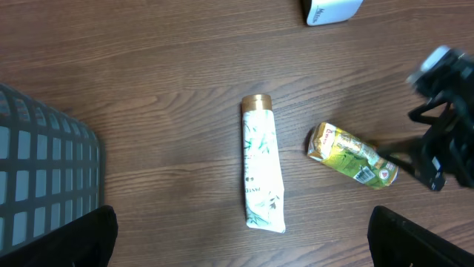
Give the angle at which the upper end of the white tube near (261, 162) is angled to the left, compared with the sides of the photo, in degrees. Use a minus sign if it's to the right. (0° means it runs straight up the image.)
4

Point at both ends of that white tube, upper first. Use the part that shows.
(256, 95) and (267, 233)

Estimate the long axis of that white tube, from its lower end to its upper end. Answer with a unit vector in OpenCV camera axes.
(-0.06, -0.99, 0.16)

